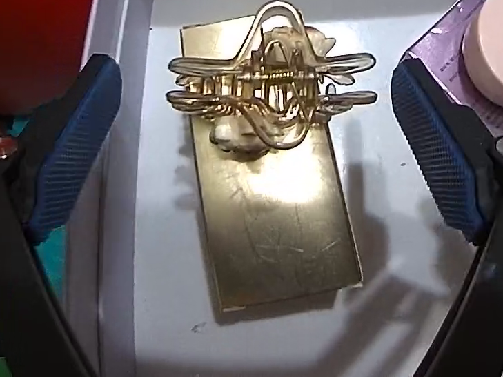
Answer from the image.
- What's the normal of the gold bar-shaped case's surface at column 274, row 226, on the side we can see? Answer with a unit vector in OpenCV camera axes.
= (-0.03, -0.03, -1.00)
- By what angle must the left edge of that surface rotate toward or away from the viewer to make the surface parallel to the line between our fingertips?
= turn it toward the viewer by 2°
